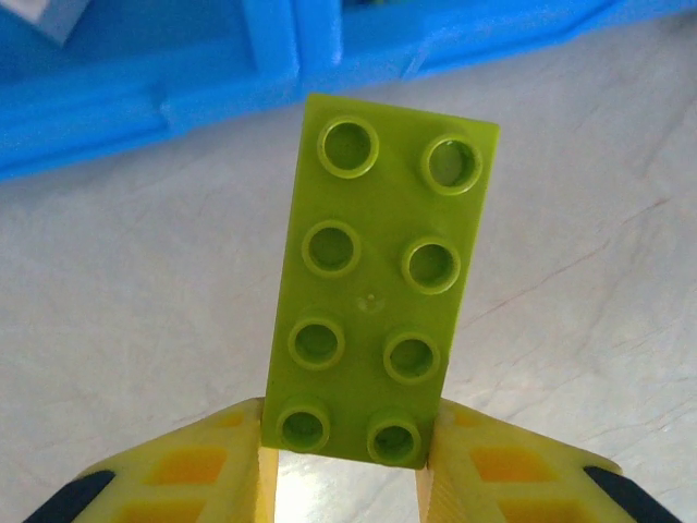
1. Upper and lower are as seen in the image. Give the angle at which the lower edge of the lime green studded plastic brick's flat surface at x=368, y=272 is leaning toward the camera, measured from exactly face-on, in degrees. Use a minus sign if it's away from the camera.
-11
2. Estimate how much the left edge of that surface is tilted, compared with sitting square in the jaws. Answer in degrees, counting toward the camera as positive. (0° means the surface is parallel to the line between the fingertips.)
0
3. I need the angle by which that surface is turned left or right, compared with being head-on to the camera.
4 degrees right
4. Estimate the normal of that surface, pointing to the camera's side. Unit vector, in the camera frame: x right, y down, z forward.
[0.02, 0.16, -0.99]
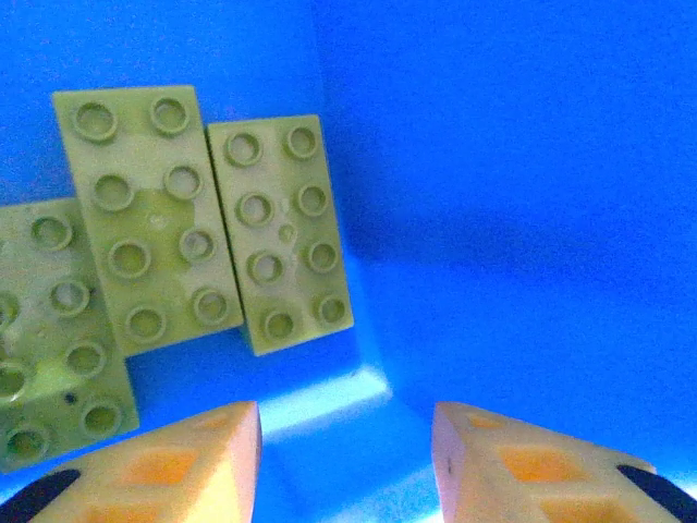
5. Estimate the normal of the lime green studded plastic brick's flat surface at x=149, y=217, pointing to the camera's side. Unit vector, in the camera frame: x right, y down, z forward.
[0.42, 0.07, -0.90]
